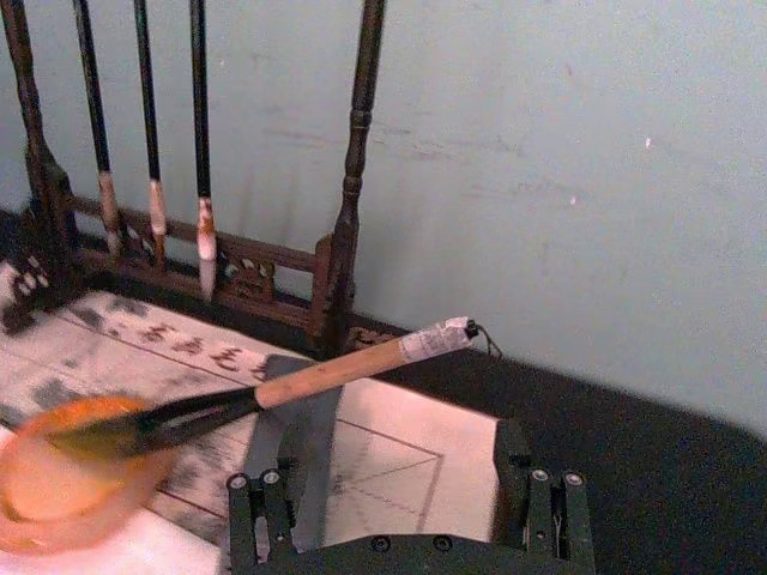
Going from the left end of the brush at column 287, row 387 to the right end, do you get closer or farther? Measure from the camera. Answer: Closer.
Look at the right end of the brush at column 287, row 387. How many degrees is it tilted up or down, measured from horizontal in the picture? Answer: 18° up.
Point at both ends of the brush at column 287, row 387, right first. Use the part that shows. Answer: column 477, row 325 and column 53, row 462
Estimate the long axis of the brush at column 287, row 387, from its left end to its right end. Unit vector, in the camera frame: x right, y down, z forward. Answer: x=0.92, y=-0.33, z=-0.22
